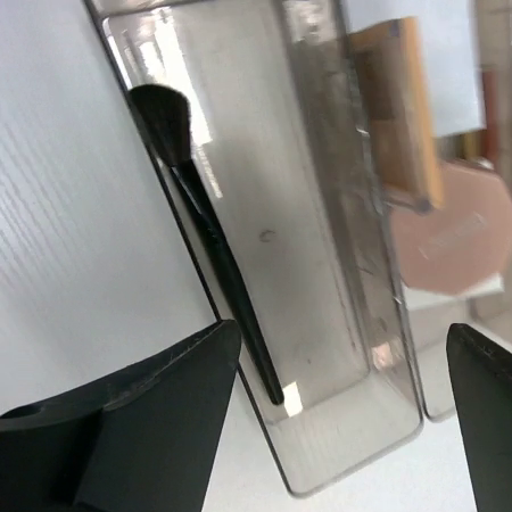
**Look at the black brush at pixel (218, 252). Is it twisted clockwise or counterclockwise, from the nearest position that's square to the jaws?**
Counterclockwise.

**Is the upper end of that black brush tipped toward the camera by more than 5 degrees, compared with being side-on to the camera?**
Yes.

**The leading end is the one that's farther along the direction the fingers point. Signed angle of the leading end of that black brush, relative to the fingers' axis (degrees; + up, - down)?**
66

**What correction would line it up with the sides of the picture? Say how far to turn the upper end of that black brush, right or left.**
Turn it right by 23 degrees.

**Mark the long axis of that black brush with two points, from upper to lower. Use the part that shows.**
(148, 83) and (281, 403)

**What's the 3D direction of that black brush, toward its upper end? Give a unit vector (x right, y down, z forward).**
x=-0.32, y=-0.89, z=-0.32

